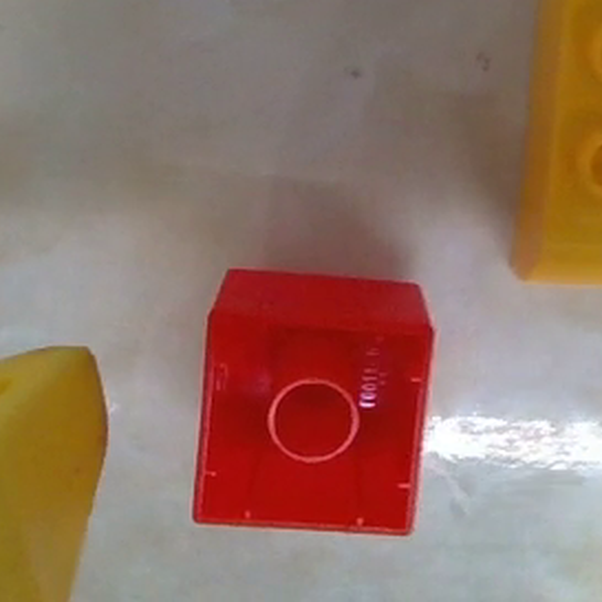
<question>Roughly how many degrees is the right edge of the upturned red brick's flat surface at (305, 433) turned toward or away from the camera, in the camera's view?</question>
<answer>1 degree away</answer>
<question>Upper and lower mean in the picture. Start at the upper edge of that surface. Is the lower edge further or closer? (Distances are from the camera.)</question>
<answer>Further</answer>
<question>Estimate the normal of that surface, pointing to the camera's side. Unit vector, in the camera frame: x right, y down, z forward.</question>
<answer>(0.01, 0.31, -0.95)</answer>
